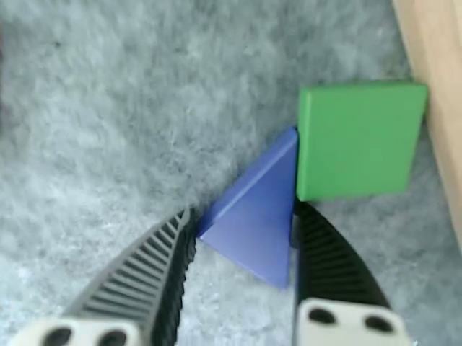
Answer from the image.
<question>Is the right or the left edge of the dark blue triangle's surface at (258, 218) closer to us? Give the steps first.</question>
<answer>Normal (right, down, forward): (0.11, 0.44, -0.89)
Result: the left edge</answer>
